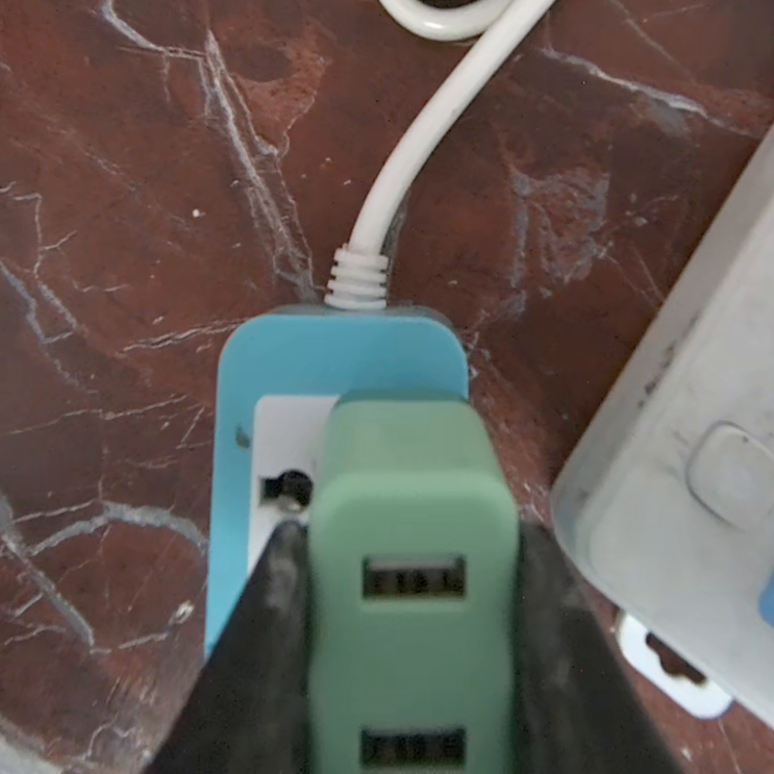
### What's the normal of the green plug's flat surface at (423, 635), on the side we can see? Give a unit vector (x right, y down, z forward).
x=0.02, y=0.19, z=-0.98

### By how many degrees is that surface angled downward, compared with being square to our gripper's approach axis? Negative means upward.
-33

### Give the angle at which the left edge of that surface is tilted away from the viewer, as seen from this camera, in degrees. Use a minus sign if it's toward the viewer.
-4

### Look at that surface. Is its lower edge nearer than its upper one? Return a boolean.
False

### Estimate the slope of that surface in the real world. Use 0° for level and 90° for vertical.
4 degrees.

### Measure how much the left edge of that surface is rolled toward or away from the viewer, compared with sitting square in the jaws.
Toward by 2 degrees.

